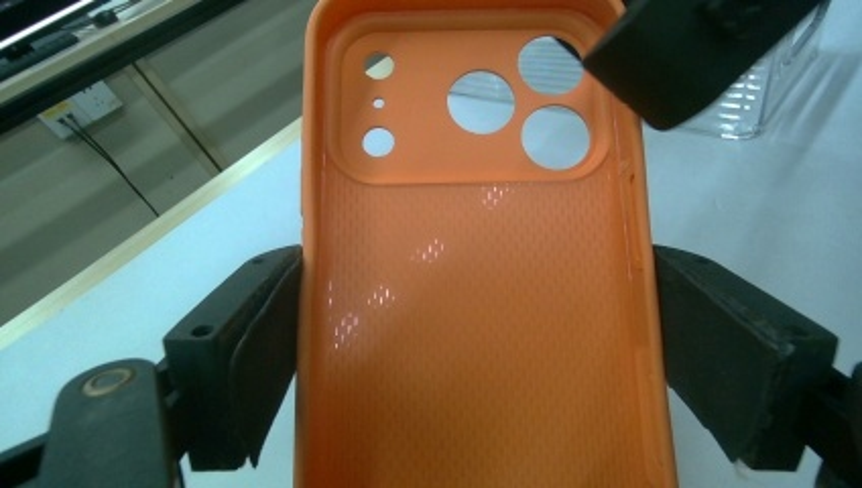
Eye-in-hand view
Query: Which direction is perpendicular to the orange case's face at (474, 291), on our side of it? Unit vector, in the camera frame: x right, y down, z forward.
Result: (0.00, -0.16, -0.99)
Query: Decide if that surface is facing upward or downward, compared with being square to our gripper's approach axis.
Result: up
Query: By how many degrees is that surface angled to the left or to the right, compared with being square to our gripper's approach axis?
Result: 0°
